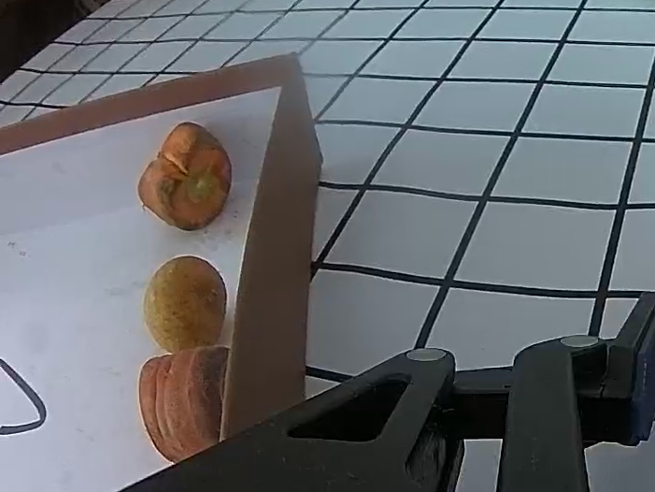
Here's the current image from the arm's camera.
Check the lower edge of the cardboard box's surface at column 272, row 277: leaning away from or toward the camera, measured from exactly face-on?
toward the camera
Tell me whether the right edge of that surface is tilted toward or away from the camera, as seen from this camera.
away from the camera
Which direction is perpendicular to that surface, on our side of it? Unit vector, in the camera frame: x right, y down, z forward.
[0.97, -0.16, -0.20]
